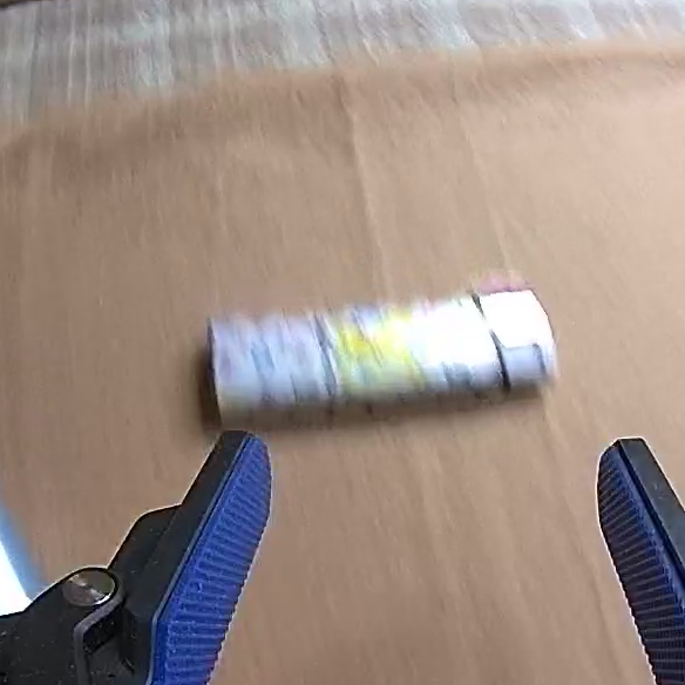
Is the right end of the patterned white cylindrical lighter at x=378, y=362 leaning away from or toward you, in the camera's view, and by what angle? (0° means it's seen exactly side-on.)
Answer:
5° away from me
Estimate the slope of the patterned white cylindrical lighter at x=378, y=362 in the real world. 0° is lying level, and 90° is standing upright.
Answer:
0°
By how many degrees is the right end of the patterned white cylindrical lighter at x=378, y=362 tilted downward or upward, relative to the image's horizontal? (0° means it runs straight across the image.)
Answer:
6° upward
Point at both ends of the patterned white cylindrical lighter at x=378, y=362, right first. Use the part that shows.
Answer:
x=555, y=340 and x=201, y=380
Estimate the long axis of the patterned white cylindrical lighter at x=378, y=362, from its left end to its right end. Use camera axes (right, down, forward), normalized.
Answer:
(0.99, -0.11, 0.04)
